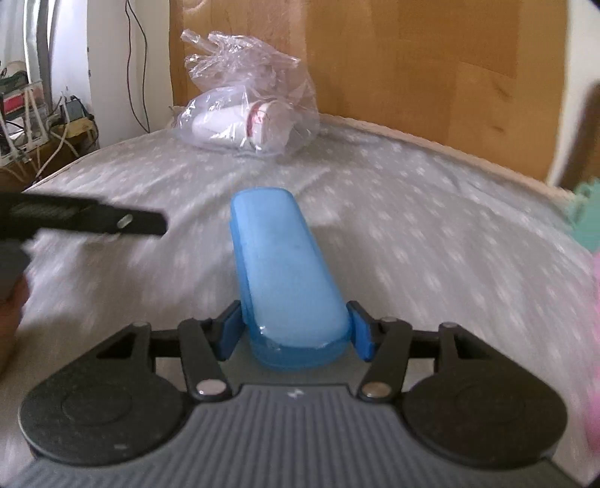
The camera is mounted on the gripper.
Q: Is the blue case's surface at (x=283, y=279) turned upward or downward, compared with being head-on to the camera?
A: upward
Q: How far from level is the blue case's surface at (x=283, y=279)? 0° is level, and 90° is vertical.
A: 3 degrees
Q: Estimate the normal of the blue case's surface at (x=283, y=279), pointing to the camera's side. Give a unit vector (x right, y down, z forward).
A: x=0.05, y=-0.76, z=-0.65
